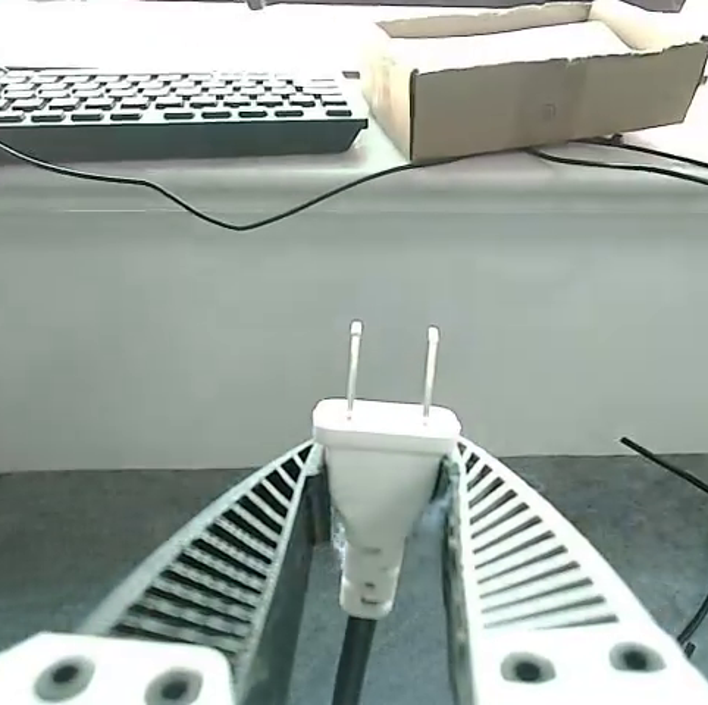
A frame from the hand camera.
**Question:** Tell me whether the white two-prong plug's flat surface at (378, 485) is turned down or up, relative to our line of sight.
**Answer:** down

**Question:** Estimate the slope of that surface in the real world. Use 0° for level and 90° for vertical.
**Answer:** 73 degrees

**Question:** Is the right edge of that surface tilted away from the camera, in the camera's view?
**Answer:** no

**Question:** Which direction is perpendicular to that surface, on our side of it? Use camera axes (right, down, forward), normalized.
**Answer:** x=-0.18, y=0.33, z=-0.93

